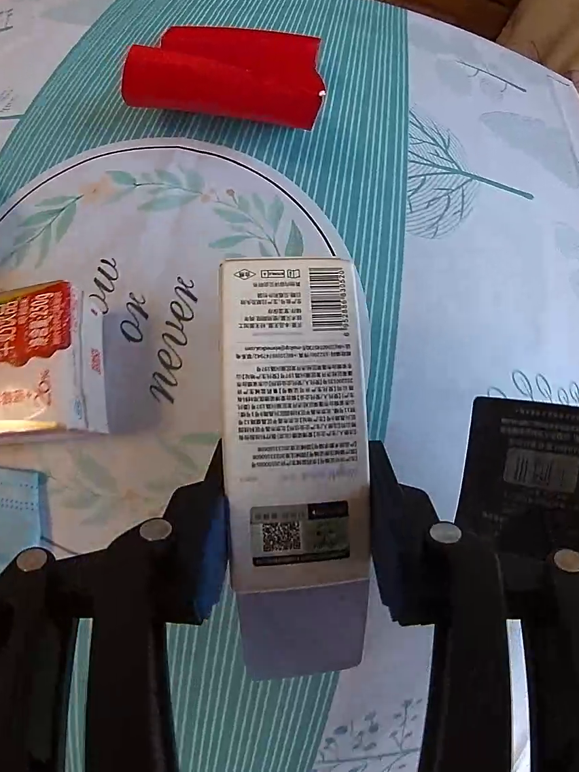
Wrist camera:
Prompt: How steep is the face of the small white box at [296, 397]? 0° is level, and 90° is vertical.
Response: 3°

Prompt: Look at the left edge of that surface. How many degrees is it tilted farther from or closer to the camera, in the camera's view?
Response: 7° closer

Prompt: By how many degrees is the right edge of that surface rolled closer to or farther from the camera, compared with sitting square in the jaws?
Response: 6° farther

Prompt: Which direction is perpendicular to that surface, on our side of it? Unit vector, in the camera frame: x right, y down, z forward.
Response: x=0.11, y=-0.10, z=-0.99

